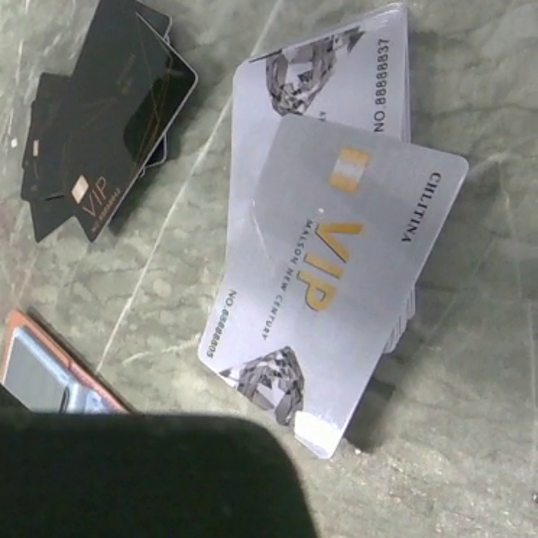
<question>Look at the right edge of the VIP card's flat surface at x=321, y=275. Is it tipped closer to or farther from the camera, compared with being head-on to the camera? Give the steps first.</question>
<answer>Normal (right, down, forward): (-0.66, -0.03, -0.75)
Result: closer to the camera</answer>
